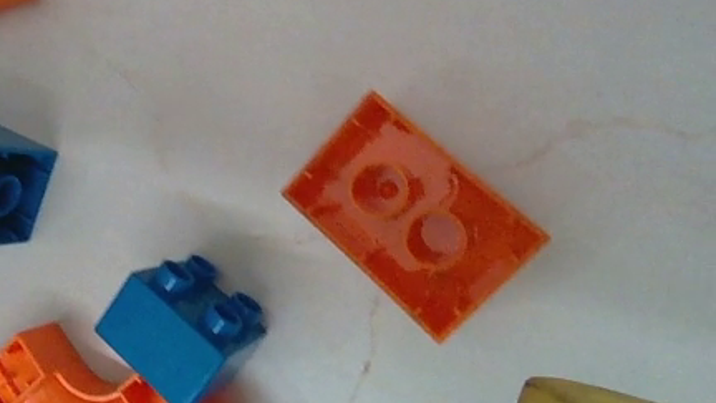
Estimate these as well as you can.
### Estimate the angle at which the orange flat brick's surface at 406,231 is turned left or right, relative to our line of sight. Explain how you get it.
Normal (right, down, forward): [-0.15, -0.04, -0.99]
Result: 5 deg left.

